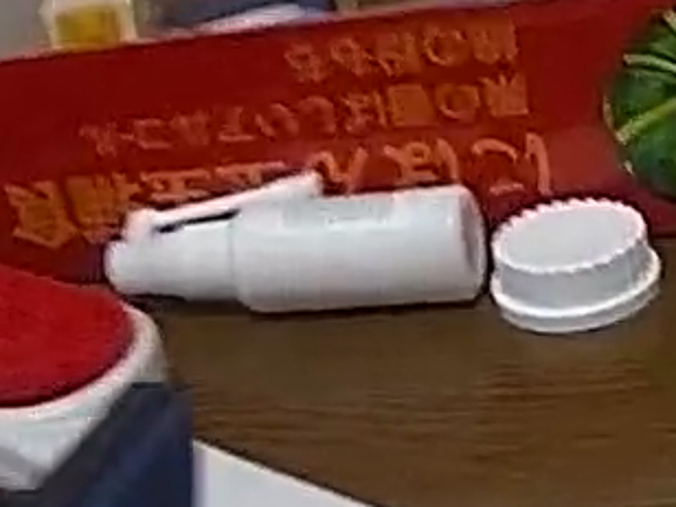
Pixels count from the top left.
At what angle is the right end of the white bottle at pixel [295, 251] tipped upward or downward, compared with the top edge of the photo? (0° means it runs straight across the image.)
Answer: 2° up
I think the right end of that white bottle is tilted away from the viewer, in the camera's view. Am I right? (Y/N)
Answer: N
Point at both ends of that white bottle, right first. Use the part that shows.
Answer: [486, 242] and [105, 257]
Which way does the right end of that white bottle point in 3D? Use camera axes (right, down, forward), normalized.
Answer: [0.91, -0.04, -0.41]
